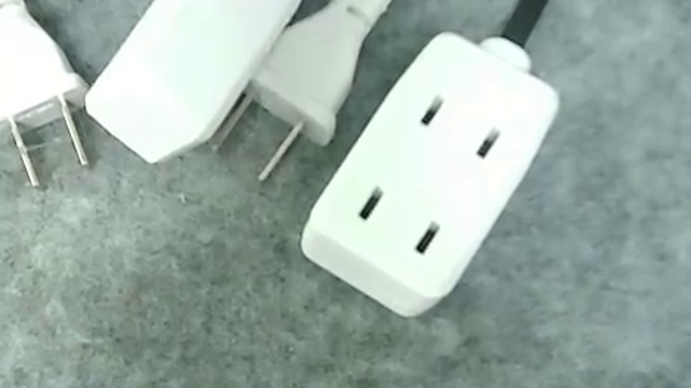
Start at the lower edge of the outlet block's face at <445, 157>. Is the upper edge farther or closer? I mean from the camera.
Farther
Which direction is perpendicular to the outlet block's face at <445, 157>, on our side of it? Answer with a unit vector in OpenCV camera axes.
(0.19, -0.36, -0.91)
